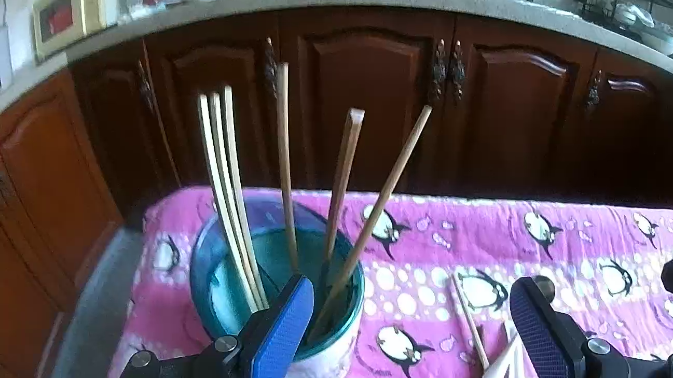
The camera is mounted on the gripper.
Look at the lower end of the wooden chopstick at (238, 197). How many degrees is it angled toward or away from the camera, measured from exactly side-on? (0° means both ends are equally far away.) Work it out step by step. Ends: lower (265, 308); upper (226, 84)
Axis, upper to lower (right, down, forward): x=0.15, y=0.98, z=0.11
Result: Away by 5 deg.
